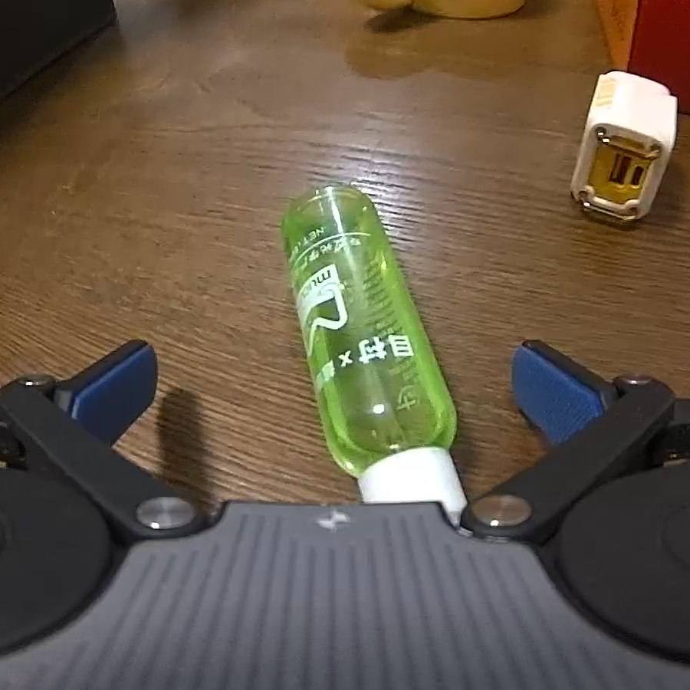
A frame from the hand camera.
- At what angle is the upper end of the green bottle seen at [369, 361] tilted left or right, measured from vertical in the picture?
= Left by 16 degrees
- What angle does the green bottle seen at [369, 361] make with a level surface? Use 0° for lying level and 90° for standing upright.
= 3 degrees
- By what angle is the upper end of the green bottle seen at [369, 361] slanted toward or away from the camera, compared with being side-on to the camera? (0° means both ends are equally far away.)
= Away by 33 degrees
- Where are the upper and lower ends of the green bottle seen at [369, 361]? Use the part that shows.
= [319, 188] and [420, 531]
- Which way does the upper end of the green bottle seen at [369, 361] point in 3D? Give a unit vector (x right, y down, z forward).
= [-0.22, -0.82, 0.53]
